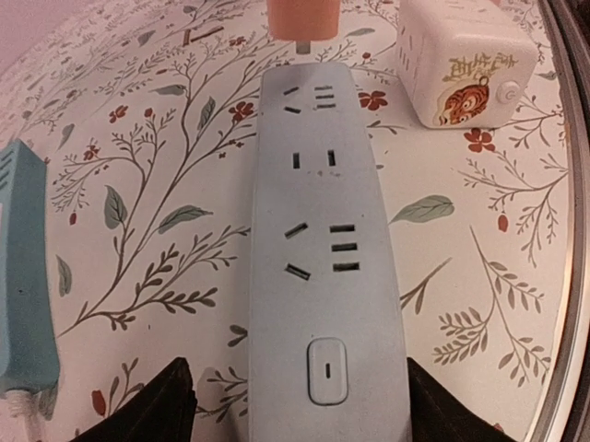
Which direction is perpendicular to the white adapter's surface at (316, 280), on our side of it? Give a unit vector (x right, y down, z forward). (-0.08, -0.49, -0.87)
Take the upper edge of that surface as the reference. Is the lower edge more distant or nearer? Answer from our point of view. Nearer
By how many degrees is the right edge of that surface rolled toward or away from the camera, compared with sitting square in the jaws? 5° toward
